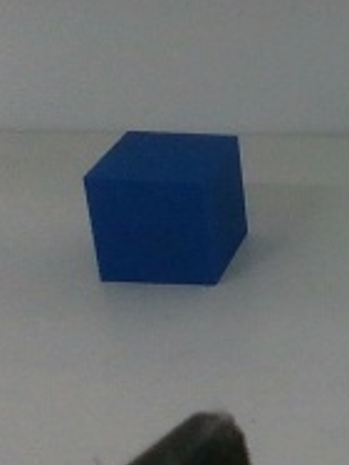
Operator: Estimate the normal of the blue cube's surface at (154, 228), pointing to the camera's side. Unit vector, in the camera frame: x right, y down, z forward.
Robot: (-0.29, 0.49, -0.82)
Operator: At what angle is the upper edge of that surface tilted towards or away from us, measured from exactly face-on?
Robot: 31 deg towards
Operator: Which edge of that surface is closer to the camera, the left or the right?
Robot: right
